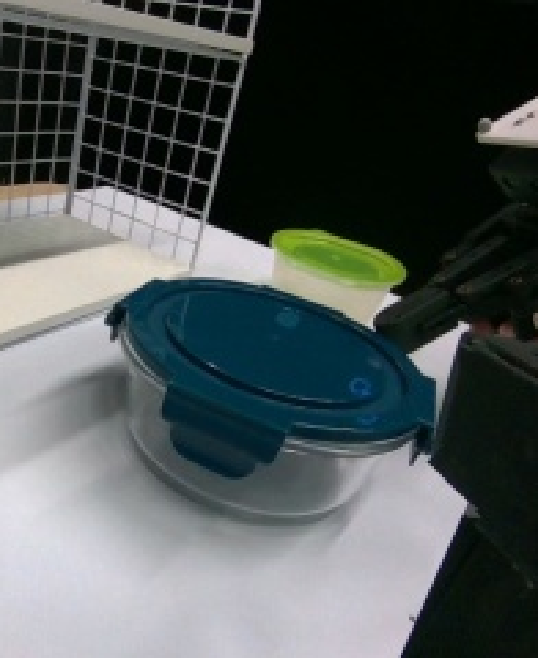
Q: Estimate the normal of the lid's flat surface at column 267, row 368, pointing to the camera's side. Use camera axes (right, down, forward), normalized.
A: (0.28, -0.87, -0.40)
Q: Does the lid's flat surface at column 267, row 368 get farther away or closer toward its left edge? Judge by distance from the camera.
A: Closer
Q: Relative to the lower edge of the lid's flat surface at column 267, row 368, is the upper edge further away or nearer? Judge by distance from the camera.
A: Further away
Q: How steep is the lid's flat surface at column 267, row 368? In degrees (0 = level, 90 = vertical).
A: 1 deg
